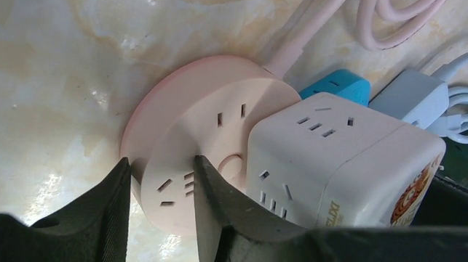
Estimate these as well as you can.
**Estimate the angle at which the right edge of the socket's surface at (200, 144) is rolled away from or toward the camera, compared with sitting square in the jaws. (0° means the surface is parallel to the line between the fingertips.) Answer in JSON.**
{"direction": "away", "degrees": 23}

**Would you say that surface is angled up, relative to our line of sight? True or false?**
False

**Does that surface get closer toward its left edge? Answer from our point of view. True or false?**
True

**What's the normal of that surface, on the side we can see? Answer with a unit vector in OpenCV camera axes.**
[0.55, 0.52, -0.65]

